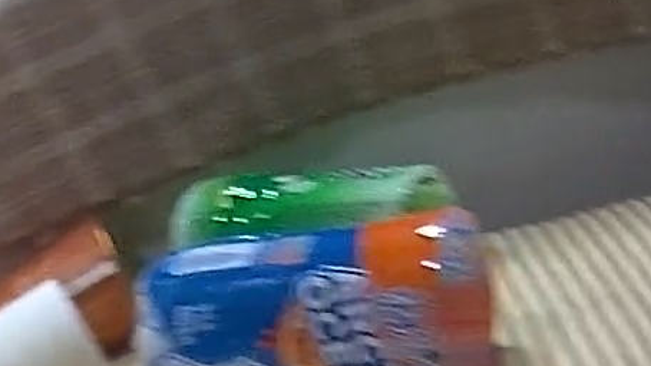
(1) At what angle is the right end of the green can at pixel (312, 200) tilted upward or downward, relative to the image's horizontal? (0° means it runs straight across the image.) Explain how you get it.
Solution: Ends: right (456, 191); left (167, 217)
Result: up by 5 deg
